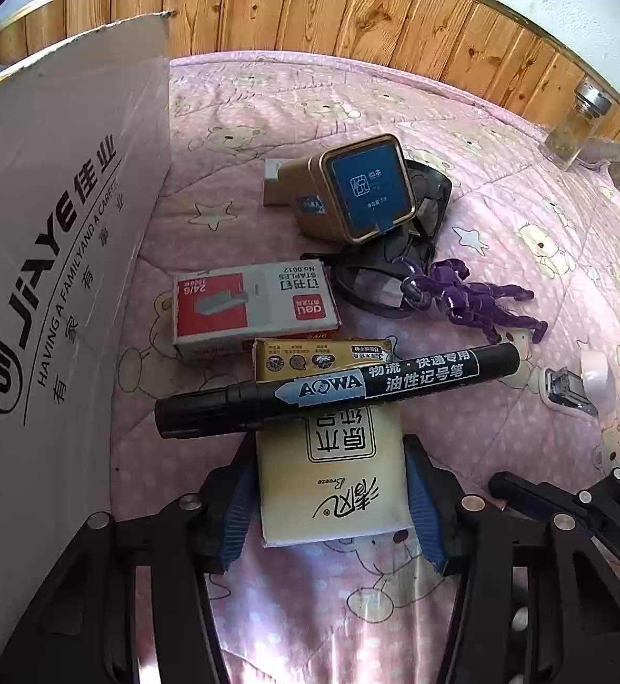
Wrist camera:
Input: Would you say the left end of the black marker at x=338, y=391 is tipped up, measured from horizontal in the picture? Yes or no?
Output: no
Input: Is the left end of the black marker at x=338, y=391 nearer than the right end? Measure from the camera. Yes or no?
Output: yes
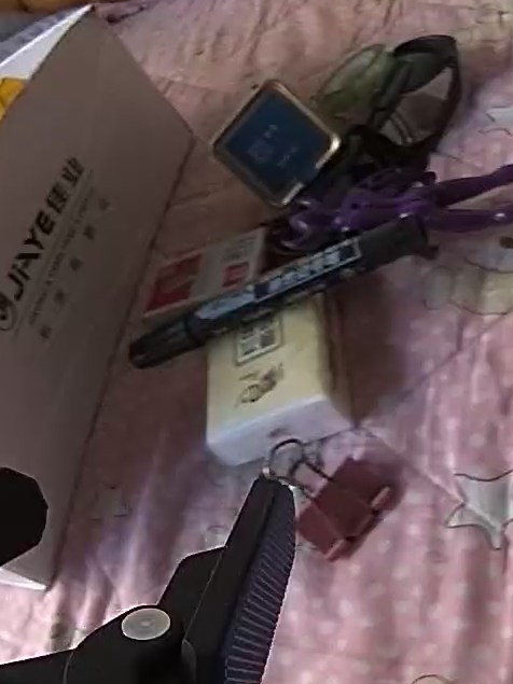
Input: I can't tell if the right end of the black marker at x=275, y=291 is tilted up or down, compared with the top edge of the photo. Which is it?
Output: up
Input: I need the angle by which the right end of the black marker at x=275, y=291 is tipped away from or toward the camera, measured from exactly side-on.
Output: toward by 28°
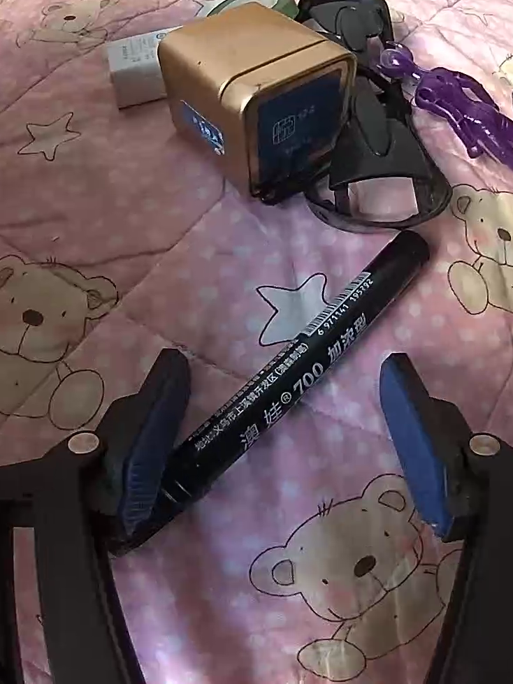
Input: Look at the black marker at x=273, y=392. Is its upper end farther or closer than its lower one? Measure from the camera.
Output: farther
